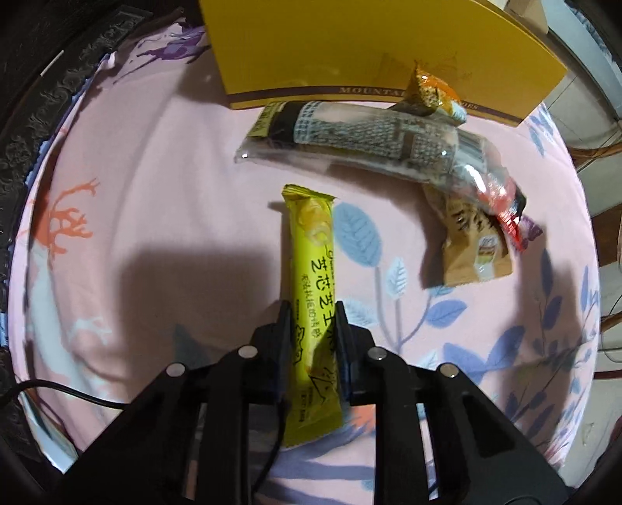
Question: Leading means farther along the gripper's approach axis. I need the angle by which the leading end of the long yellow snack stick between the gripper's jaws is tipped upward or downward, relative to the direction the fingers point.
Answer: 60° upward

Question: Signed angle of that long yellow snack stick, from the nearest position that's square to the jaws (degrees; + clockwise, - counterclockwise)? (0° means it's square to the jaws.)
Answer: -2

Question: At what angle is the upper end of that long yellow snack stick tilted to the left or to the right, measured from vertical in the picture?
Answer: 1° to the left

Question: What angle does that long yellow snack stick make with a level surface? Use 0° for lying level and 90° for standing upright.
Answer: 0°

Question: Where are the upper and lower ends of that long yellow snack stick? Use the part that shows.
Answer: (x=310, y=184) and (x=316, y=446)

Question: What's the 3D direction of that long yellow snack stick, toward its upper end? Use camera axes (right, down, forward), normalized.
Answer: x=-0.02, y=-0.97, z=0.23

